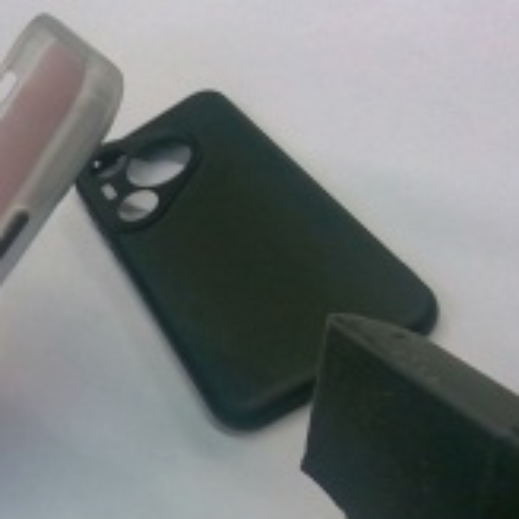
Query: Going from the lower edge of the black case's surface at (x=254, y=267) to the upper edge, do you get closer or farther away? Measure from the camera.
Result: Farther away
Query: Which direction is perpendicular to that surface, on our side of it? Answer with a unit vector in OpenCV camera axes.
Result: [-0.21, -0.64, -0.74]
